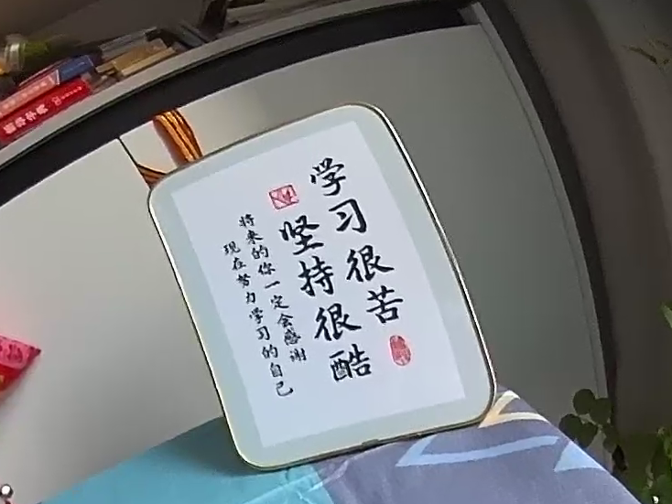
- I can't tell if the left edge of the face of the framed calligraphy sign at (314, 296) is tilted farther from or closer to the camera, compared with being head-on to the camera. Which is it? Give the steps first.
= Normal (right, down, forward): [-0.17, -0.21, -0.96]
Result: farther from the camera
